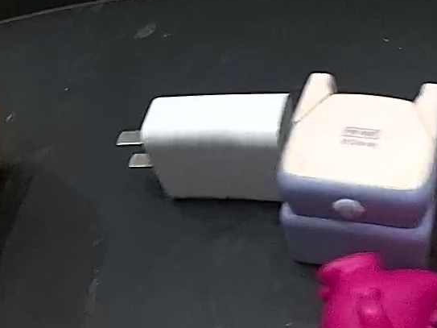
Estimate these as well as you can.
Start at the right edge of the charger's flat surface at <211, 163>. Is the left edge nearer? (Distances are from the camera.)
No

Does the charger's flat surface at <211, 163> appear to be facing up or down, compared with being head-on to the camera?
Down

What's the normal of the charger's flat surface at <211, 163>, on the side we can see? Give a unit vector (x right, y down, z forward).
(-0.26, 0.73, -0.64)

